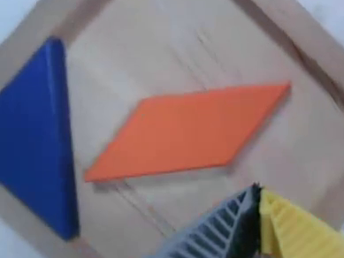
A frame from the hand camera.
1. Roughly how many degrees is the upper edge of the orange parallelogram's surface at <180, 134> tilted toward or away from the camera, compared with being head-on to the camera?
Toward the camera by 5°
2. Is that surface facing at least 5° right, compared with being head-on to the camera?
No
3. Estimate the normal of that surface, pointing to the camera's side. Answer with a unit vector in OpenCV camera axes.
(-0.31, 0.07, -0.95)
